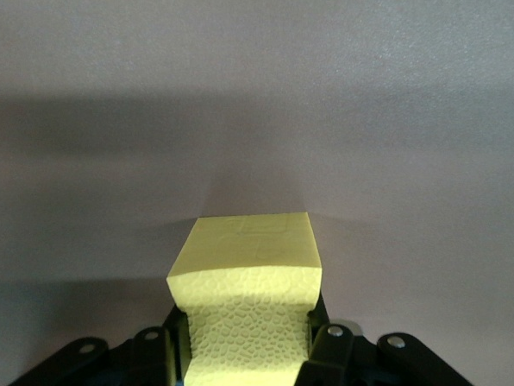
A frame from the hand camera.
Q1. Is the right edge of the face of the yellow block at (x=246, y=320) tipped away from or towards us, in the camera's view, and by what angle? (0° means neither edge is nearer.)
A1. 5° towards us.

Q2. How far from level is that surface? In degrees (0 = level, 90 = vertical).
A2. 4°.

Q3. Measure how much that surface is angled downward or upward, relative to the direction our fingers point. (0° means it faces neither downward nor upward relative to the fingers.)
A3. 4° downward.

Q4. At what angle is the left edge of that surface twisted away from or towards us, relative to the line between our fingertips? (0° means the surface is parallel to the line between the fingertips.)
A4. 0°.

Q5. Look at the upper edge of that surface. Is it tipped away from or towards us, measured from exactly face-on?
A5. Towards us.

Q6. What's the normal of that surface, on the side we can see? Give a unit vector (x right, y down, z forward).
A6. (-0.04, 0.22, -0.97)

